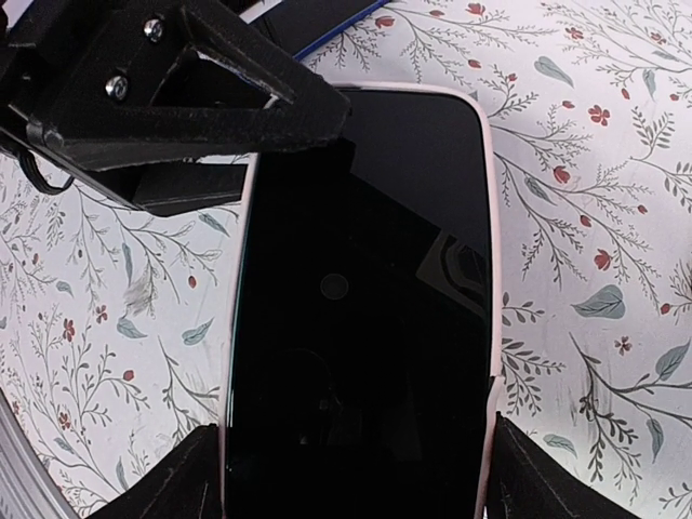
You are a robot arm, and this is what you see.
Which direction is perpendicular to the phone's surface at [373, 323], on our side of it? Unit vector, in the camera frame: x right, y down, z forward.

[-0.06, -0.25, -0.97]

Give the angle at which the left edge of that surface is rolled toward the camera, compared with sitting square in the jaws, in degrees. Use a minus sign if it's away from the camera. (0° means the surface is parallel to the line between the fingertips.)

-2

